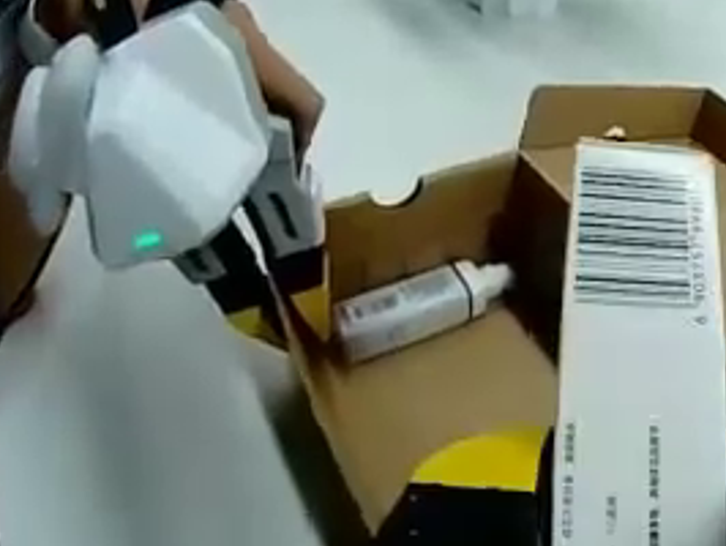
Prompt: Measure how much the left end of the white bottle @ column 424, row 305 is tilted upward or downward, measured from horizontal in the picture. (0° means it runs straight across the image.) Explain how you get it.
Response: Ends: left column 338, row 338; right column 511, row 271
Result: Down by 21°.

